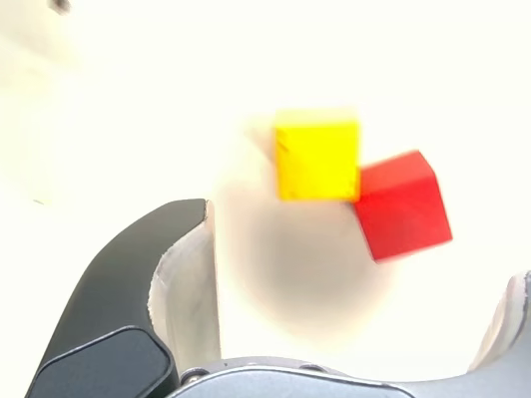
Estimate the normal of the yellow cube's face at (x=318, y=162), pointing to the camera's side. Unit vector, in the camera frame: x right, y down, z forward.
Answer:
[-0.08, 0.42, -0.90]
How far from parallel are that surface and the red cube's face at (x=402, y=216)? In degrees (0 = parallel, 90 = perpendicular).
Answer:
4 deg
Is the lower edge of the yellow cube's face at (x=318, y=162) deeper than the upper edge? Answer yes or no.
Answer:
Yes
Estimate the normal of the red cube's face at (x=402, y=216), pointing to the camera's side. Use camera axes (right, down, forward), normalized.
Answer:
[-0.14, 0.40, -0.91]
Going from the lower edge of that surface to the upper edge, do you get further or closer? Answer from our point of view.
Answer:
Closer
